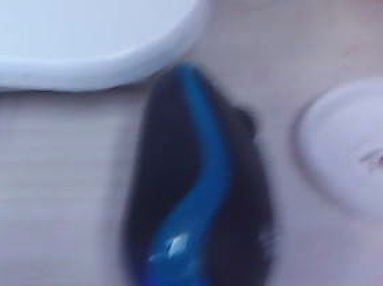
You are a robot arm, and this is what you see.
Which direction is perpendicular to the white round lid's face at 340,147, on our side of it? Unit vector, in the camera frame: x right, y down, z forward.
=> [-0.01, -0.61, -0.79]
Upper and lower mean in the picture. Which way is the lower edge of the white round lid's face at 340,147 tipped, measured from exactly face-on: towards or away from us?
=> towards
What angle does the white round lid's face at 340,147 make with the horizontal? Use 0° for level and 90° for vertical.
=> 2°
